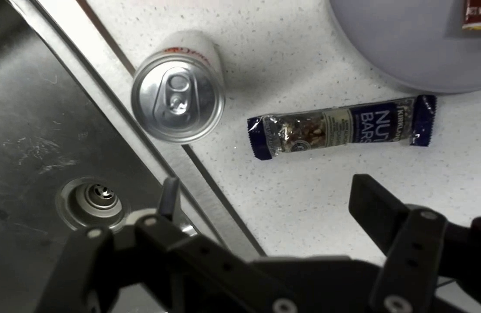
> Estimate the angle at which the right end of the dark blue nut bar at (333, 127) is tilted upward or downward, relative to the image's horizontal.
Up by 8°
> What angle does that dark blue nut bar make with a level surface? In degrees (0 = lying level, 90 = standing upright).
2°
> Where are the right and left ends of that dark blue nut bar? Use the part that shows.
(437, 114) and (249, 139)
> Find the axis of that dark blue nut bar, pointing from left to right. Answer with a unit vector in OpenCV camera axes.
x=0.99, y=-0.13, z=0.00
